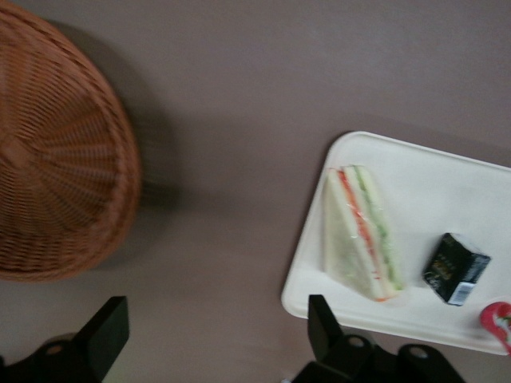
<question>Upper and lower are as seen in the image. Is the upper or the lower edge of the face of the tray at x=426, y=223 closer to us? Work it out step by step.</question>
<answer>Normal (right, down, forward): x=0.00, y=0.35, z=-0.94
Result: upper</answer>
